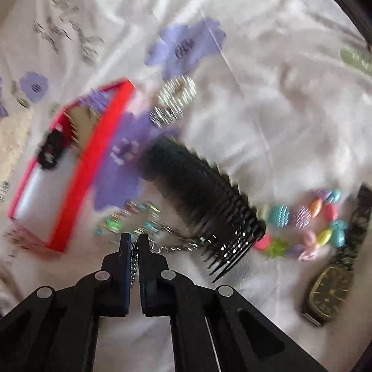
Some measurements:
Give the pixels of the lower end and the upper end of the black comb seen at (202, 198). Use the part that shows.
(249, 255) and (150, 143)
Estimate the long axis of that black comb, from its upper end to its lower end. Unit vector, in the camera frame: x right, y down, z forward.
[0.52, 0.58, -0.62]
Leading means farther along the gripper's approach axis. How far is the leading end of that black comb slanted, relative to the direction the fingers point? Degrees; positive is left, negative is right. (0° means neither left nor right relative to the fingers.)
21
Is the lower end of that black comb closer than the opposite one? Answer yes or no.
Yes
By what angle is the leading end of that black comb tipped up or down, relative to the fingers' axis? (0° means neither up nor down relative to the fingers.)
Up by 24 degrees
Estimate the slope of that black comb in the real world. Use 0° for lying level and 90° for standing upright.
0 degrees
